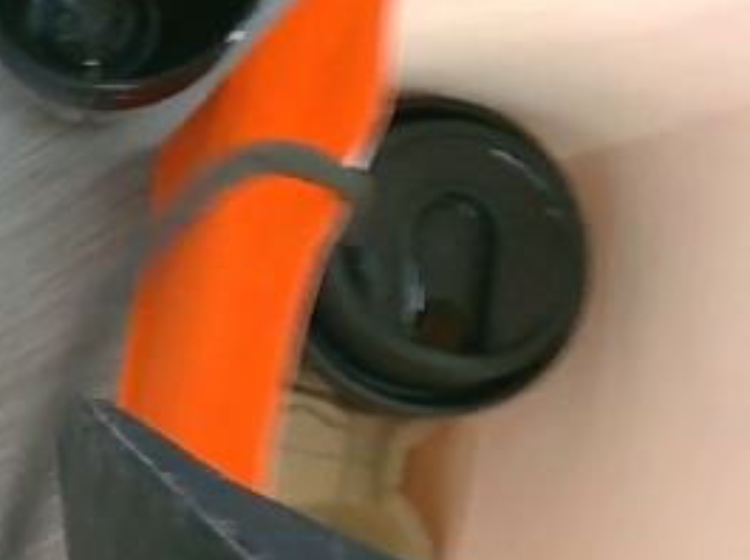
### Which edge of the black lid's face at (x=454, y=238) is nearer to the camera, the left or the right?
left

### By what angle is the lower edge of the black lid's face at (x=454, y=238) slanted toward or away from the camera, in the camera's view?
7° toward

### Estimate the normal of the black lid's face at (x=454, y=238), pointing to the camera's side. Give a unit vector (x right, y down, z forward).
[0.41, -0.08, -0.91]

